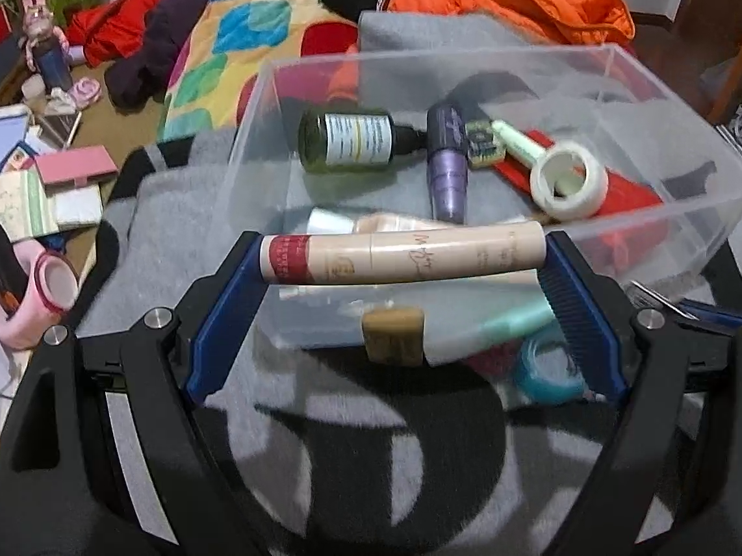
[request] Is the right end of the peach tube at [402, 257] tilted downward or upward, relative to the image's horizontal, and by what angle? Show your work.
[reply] Ends: right [544, 240]; left [260, 264]
Result: 5 deg up
